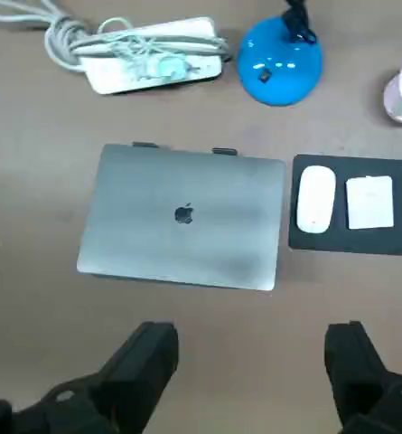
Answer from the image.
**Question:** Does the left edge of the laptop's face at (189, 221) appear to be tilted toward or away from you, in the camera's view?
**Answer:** away from me

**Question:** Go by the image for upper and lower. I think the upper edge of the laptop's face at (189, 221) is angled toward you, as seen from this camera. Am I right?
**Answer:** no

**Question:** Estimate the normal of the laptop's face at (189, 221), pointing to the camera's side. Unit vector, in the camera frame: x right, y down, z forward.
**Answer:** [-0.18, -0.22, -0.96]

